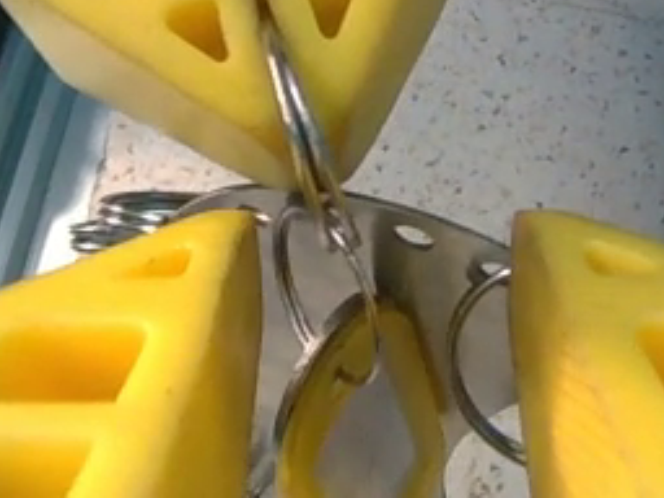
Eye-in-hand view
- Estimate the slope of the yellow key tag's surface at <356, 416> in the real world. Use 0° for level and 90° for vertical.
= 67 degrees
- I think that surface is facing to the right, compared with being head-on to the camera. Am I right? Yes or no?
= Yes
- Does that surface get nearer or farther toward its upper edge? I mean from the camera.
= Nearer
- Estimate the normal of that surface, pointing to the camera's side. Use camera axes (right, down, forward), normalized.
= x=0.43, y=0.45, z=-0.78
